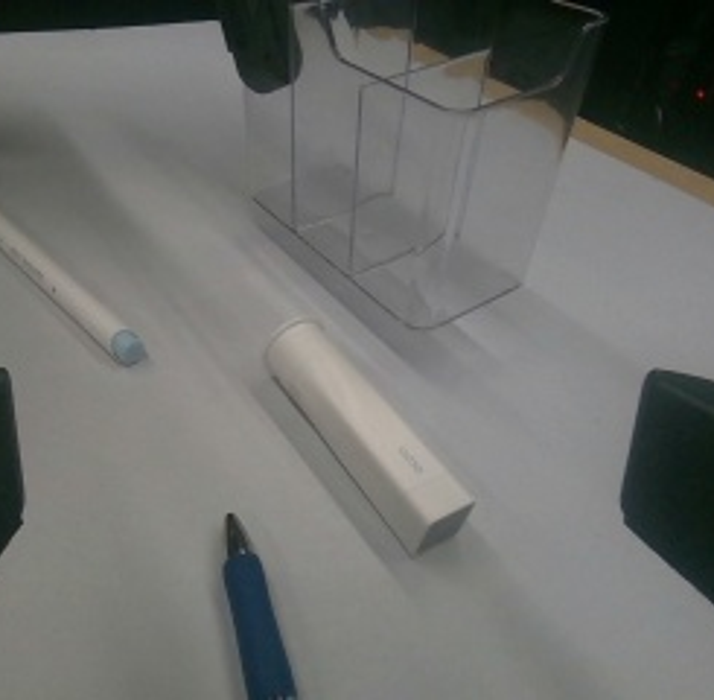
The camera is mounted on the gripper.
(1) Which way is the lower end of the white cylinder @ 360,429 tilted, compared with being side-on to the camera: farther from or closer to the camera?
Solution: closer
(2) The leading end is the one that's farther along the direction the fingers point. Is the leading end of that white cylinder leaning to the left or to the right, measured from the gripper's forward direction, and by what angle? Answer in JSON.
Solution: {"direction": "left", "degrees": 33}
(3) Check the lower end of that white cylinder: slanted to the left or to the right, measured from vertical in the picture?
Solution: right
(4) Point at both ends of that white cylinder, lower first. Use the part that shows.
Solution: 448,536 and 279,329
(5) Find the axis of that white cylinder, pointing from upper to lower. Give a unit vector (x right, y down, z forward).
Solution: [0.58, 0.65, -0.50]
